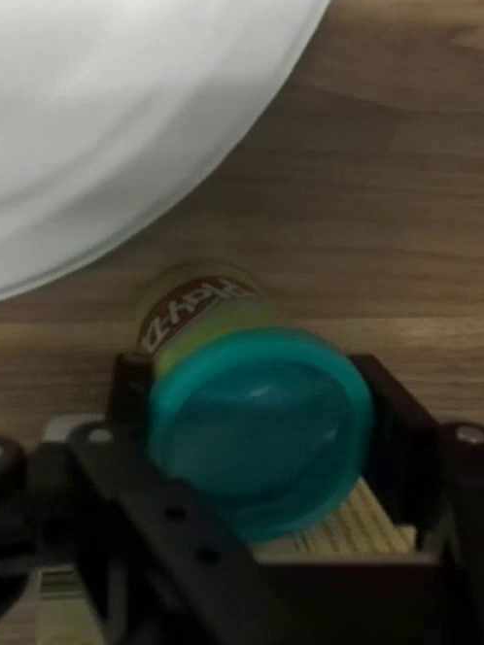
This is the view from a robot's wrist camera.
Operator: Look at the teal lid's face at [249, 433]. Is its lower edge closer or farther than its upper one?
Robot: farther
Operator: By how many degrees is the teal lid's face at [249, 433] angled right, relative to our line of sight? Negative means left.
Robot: 9
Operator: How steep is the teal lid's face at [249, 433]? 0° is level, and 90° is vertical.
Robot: 12°
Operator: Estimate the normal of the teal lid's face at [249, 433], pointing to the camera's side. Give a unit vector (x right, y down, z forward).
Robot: (0.14, 0.30, -0.94)
